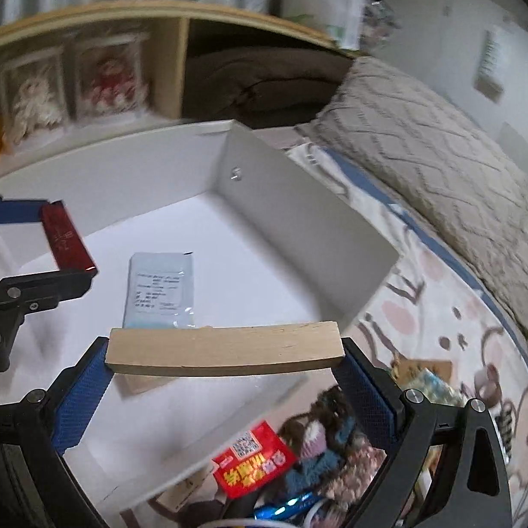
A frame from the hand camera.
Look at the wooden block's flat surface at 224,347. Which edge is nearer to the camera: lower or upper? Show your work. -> Normal (right, down, forward): (0.09, -0.66, -0.75)
Result: The lower edge.
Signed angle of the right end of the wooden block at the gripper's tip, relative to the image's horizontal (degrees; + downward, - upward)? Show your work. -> Ends: right 343,342; left 105,352
Result: -2
